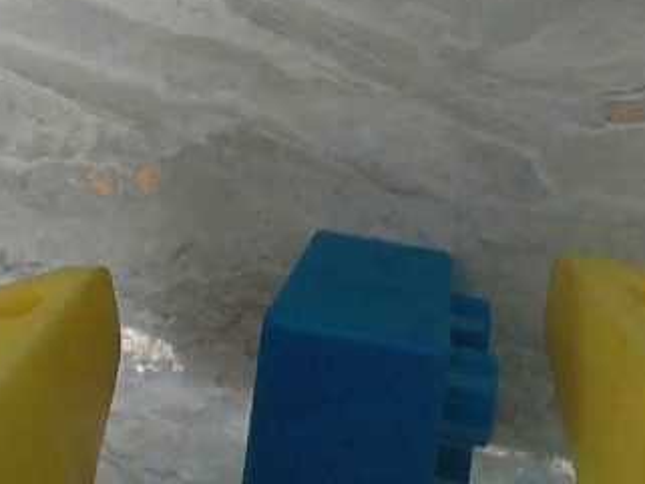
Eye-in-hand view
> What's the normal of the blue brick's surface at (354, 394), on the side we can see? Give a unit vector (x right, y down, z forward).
[-0.17, 0.28, -0.94]
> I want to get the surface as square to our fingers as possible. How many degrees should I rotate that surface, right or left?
turn it right by 10 degrees
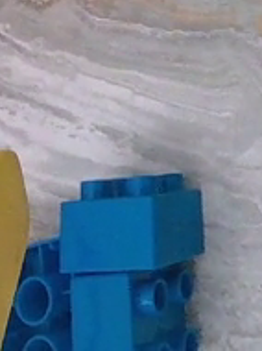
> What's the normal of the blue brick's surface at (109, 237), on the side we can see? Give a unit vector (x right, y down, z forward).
[-0.51, 0.00, -0.86]
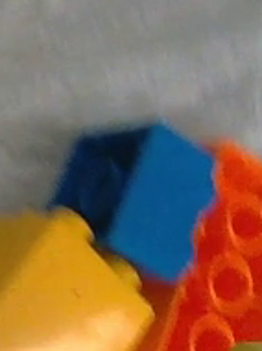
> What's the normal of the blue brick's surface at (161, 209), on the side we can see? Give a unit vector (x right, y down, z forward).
[0.63, -0.01, -0.78]
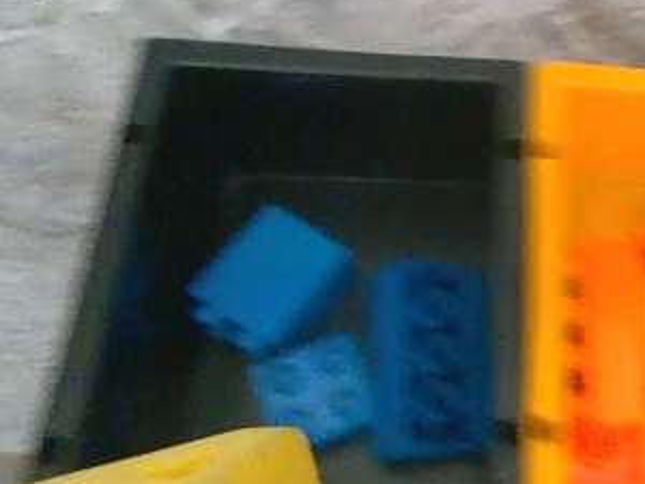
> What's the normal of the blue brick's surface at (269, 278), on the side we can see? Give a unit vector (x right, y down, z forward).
[-0.13, -0.36, -0.93]
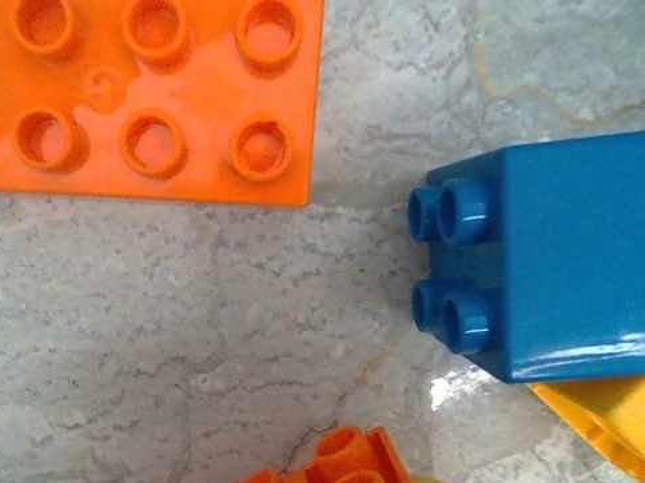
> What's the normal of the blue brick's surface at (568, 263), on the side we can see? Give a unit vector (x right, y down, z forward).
[0.10, 0.03, -0.99]
